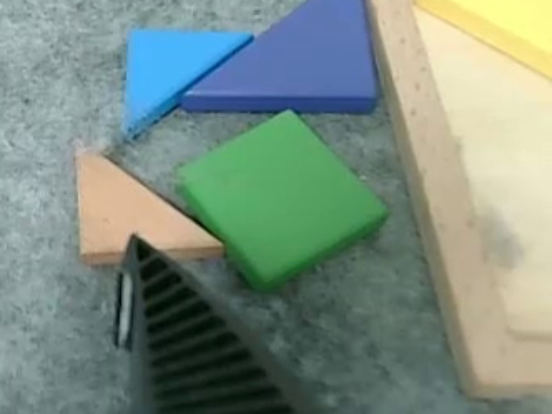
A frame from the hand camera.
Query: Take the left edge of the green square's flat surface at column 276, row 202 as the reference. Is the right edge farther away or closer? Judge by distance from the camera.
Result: Farther away.
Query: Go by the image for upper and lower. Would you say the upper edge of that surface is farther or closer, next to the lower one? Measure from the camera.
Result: Farther.
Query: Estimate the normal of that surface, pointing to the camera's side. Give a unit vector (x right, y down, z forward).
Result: [0.21, -0.34, -0.92]
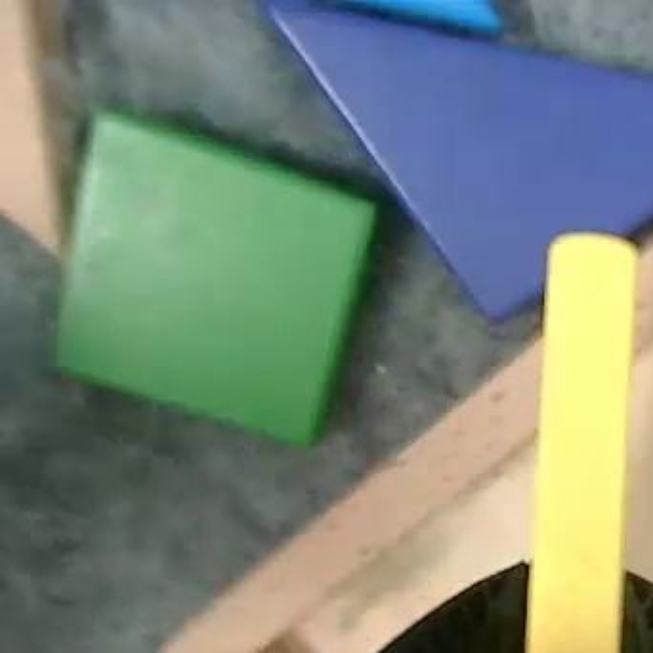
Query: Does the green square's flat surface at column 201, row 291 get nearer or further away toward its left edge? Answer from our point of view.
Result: Further away.
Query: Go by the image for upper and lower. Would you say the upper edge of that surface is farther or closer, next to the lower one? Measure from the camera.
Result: Closer.
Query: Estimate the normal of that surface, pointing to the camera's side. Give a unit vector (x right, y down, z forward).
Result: [-0.29, 0.20, -0.94]
